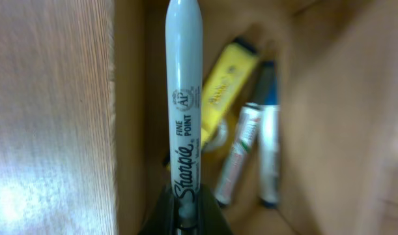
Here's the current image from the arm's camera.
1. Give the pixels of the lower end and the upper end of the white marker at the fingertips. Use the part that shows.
<186, 228> and <184, 0>
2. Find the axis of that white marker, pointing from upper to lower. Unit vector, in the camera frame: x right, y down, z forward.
x=-0.01, y=0.96, z=0.28
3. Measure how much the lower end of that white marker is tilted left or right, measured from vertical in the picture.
0°.
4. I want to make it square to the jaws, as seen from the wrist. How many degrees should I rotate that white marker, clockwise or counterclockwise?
0°.
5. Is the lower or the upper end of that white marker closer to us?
Upper.
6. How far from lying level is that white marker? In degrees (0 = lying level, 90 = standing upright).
6°.
